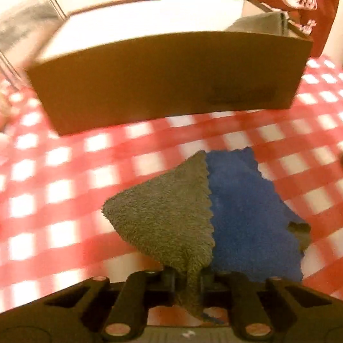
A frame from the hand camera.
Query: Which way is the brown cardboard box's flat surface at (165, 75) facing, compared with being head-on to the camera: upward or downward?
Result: Down.
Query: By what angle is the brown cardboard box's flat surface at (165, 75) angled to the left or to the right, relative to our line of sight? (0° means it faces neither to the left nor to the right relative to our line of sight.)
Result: 6° right.
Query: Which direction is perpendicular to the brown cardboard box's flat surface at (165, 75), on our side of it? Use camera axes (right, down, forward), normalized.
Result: x=0.12, y=0.80, z=-0.58
